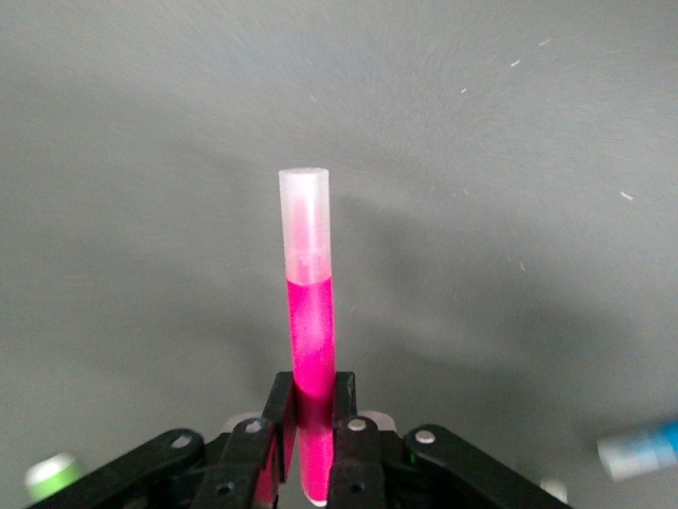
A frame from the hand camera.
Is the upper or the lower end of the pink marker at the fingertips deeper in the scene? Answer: The lower end
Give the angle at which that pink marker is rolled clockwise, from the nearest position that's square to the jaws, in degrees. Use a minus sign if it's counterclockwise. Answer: 0
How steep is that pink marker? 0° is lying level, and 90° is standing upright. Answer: 0 deg
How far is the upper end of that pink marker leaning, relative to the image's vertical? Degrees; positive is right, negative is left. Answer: -3
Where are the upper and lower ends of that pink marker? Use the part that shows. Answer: 303,168 and 320,506
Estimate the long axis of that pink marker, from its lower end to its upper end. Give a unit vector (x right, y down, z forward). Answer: [-0.02, -0.95, -0.30]
